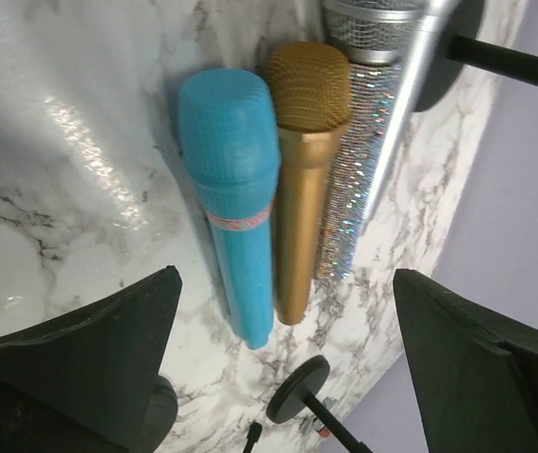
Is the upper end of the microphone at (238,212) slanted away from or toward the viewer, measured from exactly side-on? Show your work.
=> Ends: upper (220,69); lower (256,348)
Axis, lower to upper (right, down, forward): [-0.03, -0.66, -0.75]
Result: toward
